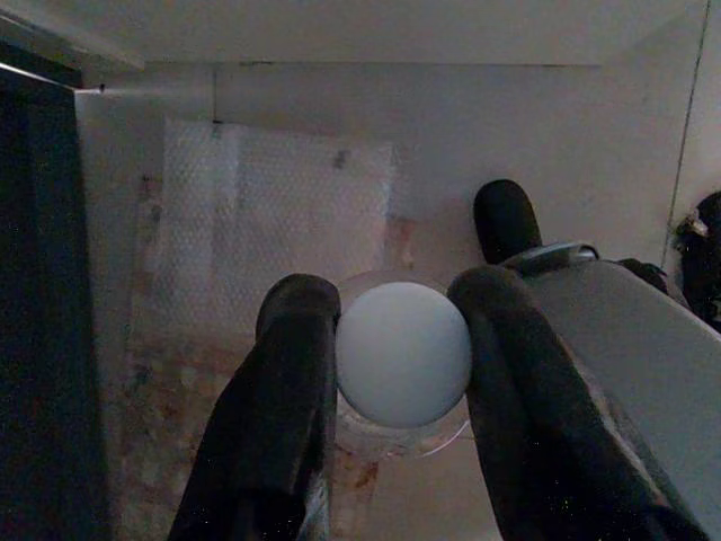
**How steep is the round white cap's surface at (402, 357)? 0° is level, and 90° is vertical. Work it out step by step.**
Normal (right, down, forward): x=-0.10, y=-0.20, z=-0.98
Up: x=-0.09, y=0.19, z=-0.98
Result: 23°.

